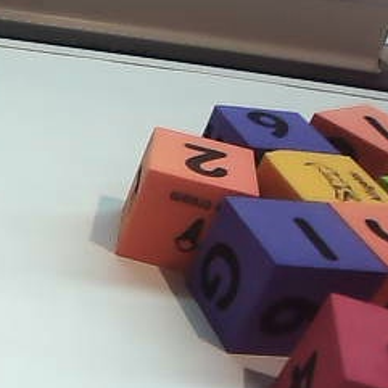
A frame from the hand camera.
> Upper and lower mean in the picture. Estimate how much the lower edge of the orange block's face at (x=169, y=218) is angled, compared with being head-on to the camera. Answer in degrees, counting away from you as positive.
30
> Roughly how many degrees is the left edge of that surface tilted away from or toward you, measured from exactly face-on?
away from me by 1°
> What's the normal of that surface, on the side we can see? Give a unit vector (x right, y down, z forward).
[0.00, 0.47, -0.88]
